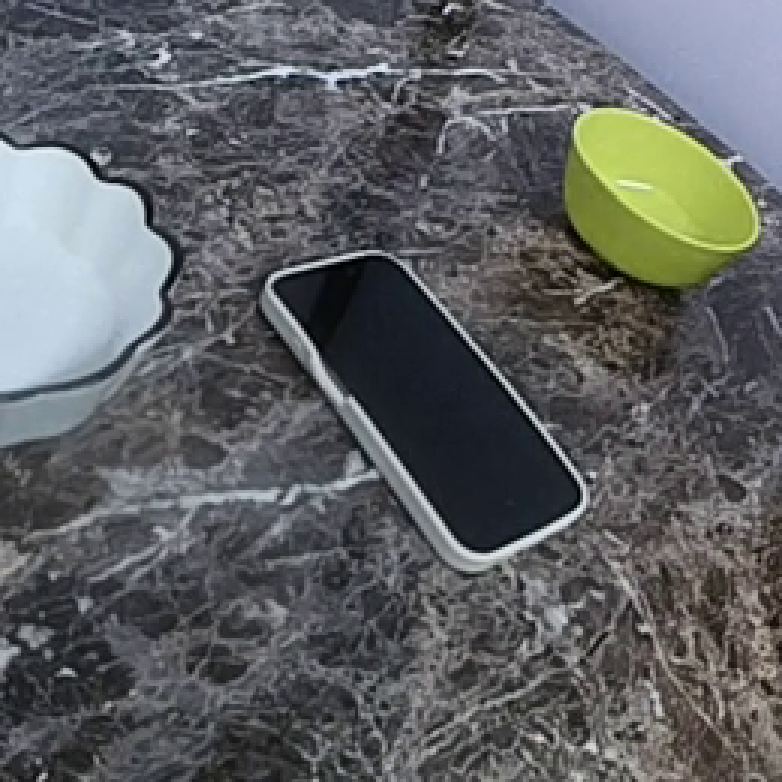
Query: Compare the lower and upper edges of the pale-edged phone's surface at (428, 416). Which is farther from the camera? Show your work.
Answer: Normal (right, down, forward): x=0.33, y=-0.63, z=-0.70
Result: The upper edge.
